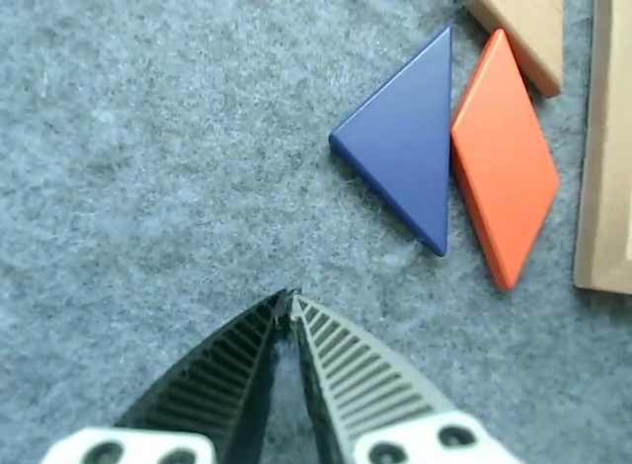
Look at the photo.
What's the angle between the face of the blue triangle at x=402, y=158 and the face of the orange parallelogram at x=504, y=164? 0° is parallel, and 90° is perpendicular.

1°

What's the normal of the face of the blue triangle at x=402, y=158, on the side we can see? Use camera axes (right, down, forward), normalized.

x=0.05, y=-0.03, z=-1.00

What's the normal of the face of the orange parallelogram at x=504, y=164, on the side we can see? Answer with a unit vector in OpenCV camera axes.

x=0.06, y=-0.03, z=-1.00

